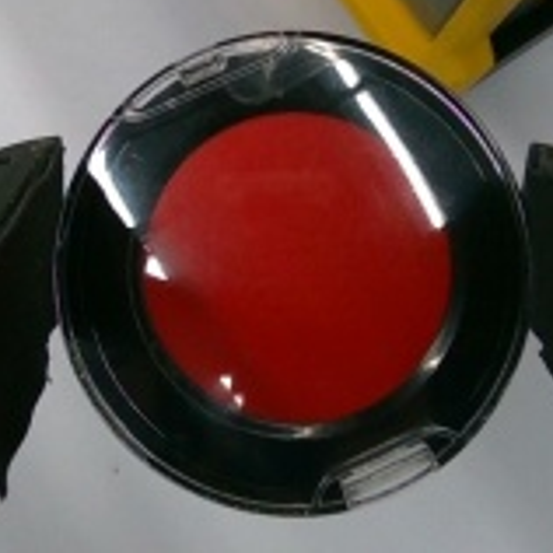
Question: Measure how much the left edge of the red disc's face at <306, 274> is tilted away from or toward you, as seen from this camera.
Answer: toward me by 6°

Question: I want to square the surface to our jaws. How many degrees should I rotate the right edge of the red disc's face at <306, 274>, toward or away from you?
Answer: turn it away from me by 1°

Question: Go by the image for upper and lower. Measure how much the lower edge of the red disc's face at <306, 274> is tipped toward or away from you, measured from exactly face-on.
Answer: away from me by 5°

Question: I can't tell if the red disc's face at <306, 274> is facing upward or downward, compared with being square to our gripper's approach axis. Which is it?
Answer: upward

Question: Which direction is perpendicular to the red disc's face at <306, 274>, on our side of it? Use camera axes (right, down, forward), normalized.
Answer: x=0.07, y=0.09, z=-0.99

